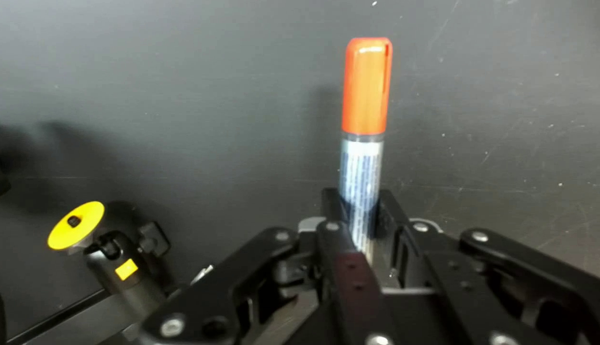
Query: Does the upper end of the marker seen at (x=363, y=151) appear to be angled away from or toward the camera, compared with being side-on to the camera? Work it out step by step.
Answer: Ends: upper (x=369, y=37); lower (x=357, y=261)
Axis, lower to upper (right, down, forward): x=-0.01, y=-0.95, z=-0.32
Result: Toward.
